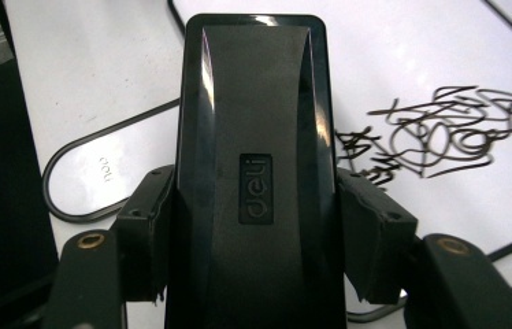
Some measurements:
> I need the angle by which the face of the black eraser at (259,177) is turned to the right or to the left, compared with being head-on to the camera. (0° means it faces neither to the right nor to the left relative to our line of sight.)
4 deg right.
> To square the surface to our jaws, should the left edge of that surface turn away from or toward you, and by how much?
Turn it 3 deg toward me.
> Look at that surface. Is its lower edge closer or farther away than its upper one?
Closer.
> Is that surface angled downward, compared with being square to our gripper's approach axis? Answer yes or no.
No.
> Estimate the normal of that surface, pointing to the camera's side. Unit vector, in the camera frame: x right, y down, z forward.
[0.06, -0.27, -0.96]
